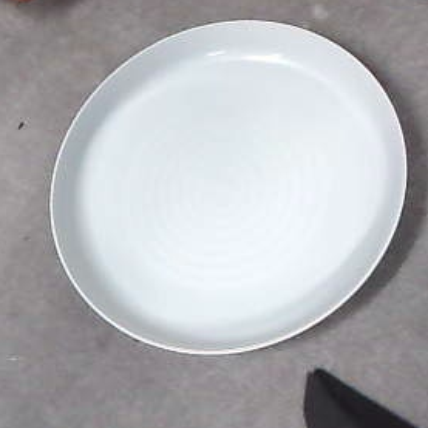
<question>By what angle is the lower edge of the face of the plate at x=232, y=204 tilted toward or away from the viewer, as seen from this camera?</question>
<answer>20° toward the viewer</answer>
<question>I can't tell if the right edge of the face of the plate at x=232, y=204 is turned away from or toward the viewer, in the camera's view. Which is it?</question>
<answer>toward the viewer</answer>
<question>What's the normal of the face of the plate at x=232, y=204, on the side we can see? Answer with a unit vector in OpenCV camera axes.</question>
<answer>[-0.22, -0.32, -0.92]</answer>
